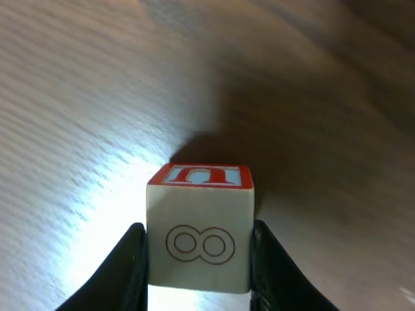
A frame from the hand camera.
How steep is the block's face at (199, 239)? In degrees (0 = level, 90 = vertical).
7 degrees.
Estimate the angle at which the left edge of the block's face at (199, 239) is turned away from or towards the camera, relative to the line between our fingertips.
Away by 5 degrees.
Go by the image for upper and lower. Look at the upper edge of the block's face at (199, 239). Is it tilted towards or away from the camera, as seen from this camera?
Towards.
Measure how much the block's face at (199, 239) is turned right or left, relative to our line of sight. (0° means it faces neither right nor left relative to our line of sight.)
Left by 5 degrees.
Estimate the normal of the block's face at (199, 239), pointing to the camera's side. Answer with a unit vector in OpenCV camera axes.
[-0.05, 0.08, -1.00]
